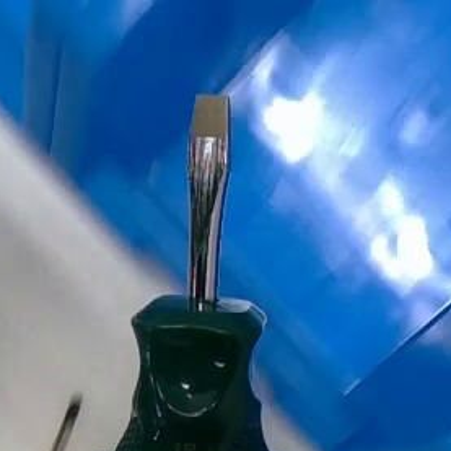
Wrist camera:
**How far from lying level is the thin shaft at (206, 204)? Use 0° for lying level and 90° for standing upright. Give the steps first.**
Ends: upper (213, 95); lower (200, 305)
Axis, lower to upper (right, down, forward): x=0.07, y=-1.00, z=0.01
Up: x=-0.10, y=-0.04, z=-0.99
Result: 1 degree

